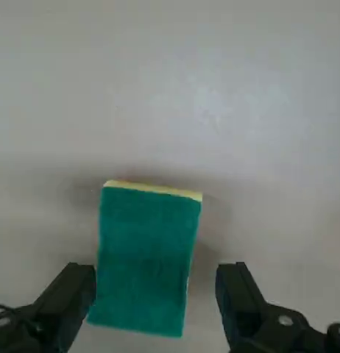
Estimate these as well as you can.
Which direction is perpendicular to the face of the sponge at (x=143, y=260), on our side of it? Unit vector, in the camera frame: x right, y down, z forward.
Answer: x=-0.03, y=0.13, z=-0.99
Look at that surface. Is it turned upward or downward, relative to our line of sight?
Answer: down
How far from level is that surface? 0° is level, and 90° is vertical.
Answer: 2 deg
